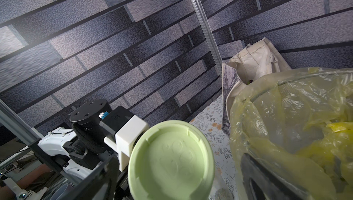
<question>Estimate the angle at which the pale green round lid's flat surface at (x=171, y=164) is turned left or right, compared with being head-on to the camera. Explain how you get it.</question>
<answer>Normal (right, down, forward): x=-0.08, y=-0.48, z=-0.87
Result: 7° left</answer>
